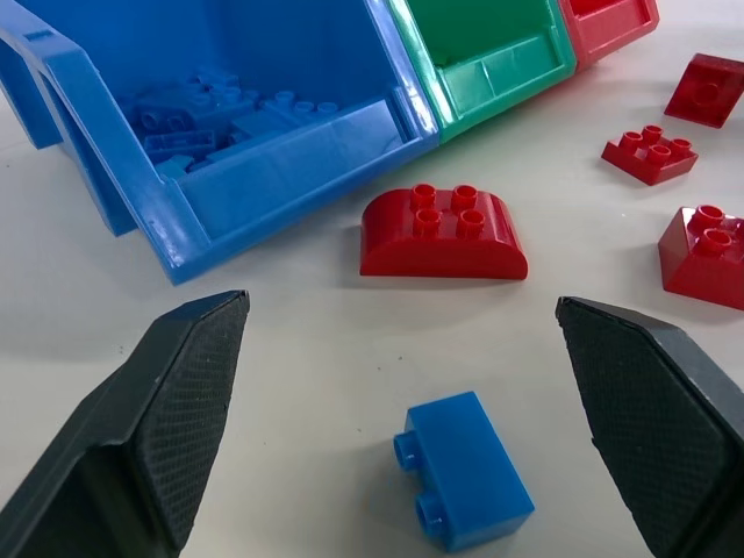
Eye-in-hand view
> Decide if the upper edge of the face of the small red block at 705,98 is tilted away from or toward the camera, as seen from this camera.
Toward
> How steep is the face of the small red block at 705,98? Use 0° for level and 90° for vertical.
83°
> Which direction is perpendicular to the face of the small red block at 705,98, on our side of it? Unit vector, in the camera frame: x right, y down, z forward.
(-0.63, 0.44, -0.64)
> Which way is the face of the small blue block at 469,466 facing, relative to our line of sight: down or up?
Up
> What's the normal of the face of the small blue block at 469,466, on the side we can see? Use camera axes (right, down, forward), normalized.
(-0.04, -0.72, -0.69)
